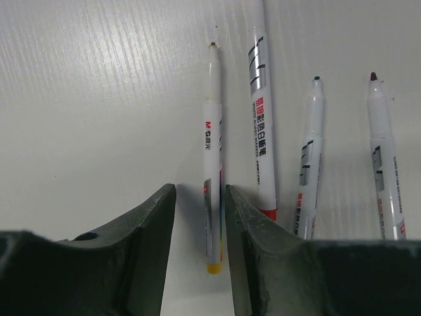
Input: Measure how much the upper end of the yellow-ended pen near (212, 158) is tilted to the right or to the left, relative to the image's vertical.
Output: 0°.
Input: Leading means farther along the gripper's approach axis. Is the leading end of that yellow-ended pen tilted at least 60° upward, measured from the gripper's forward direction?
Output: No.
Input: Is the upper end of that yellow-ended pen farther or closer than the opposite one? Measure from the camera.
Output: Closer.
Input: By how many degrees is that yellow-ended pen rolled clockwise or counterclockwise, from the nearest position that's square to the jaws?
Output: 0°.
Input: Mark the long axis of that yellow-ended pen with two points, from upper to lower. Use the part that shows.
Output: (212, 42) and (212, 274)
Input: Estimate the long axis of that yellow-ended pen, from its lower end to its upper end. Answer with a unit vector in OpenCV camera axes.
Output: (0.00, -0.98, -0.18)
